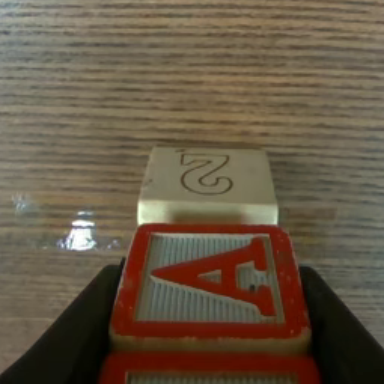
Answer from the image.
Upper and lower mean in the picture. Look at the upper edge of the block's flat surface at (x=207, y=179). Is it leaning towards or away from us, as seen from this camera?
away
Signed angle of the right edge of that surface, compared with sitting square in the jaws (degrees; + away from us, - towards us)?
2
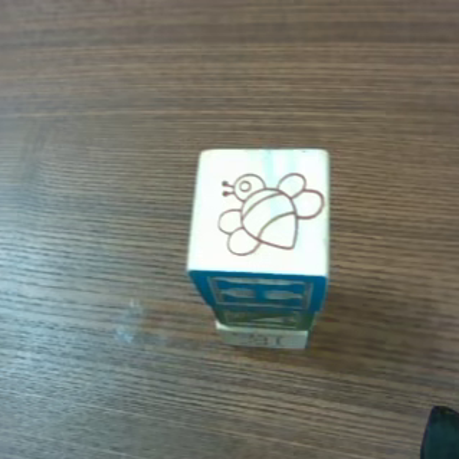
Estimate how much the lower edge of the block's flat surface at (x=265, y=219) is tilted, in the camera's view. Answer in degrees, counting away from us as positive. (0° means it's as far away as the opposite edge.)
-23
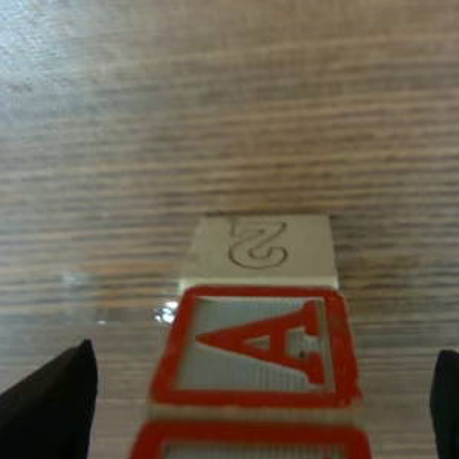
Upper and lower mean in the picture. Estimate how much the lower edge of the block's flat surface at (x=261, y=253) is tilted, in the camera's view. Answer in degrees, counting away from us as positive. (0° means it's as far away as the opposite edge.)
-59
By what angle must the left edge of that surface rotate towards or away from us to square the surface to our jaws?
turn it 2° towards us
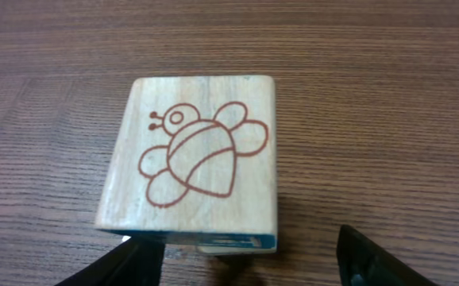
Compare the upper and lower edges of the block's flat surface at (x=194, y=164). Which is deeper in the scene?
upper
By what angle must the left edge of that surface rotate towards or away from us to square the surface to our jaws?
turn it 5° towards us
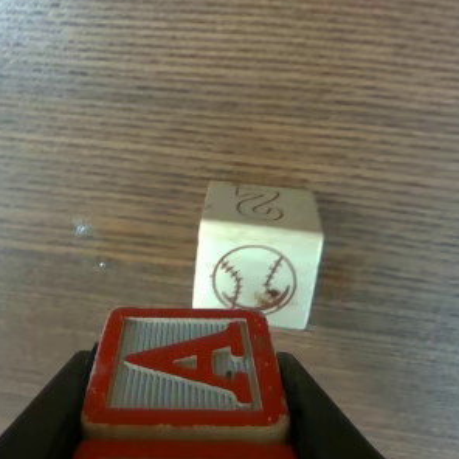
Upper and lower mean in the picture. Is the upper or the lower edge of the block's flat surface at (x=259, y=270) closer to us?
upper
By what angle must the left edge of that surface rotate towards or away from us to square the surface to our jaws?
turn it 6° towards us
